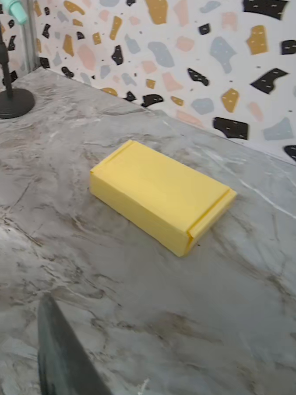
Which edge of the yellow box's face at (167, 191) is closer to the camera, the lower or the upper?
The lower edge.

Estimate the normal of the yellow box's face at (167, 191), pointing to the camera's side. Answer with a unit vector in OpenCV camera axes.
x=0.13, y=-0.67, z=-0.73

